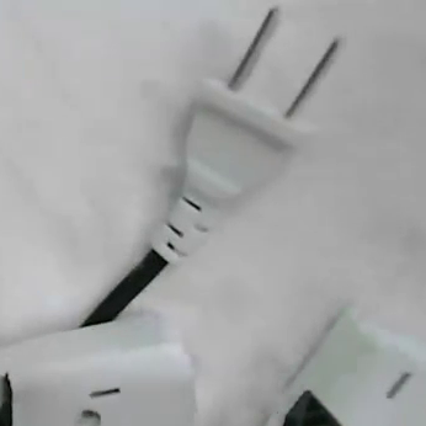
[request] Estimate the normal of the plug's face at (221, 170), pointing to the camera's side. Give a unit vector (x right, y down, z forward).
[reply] x=0.31, y=0.31, z=-0.90
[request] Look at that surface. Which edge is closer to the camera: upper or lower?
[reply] The upper edge.
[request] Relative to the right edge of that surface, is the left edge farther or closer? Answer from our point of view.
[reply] Closer.
